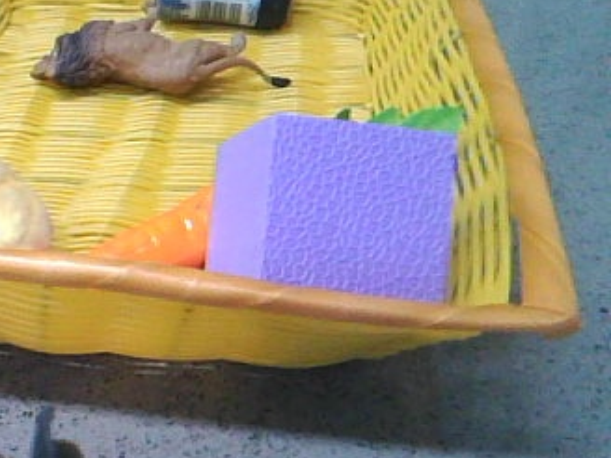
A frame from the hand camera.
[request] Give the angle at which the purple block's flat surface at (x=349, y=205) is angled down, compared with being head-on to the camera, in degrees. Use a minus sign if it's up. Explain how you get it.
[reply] Normal (right, down, forward): x=0.29, y=-0.13, z=-0.95
Result: -9
